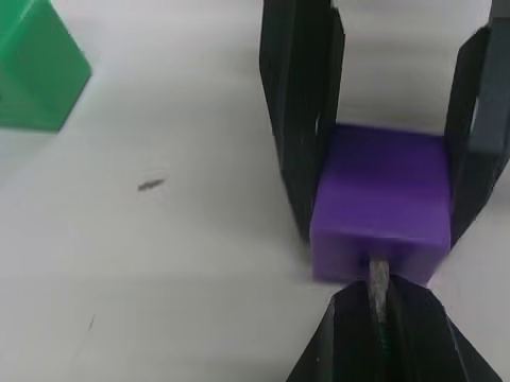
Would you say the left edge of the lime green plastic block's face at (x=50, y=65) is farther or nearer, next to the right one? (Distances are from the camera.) Nearer
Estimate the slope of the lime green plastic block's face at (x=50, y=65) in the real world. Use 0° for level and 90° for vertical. 87°
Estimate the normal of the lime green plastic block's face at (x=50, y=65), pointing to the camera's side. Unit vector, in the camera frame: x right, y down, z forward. (0.95, 0.04, -0.30)
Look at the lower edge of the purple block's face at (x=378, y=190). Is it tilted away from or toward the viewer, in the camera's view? Toward the viewer
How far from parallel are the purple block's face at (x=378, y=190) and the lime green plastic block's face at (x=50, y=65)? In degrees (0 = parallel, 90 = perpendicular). 85°
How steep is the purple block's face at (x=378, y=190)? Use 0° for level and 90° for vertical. 3°
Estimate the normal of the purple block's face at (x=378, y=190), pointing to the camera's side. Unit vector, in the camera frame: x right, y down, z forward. (-0.14, -0.57, -0.81)
